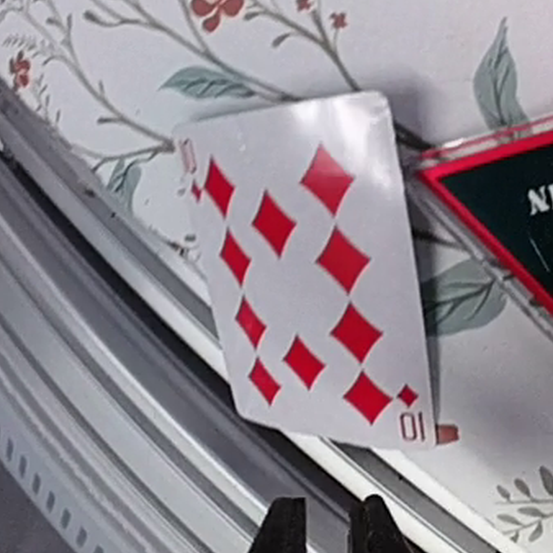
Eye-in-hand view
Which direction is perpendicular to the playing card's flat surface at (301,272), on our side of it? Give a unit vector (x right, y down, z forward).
[-0.54, 0.36, -0.76]
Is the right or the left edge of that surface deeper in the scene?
the left edge
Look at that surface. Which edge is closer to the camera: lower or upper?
the upper edge
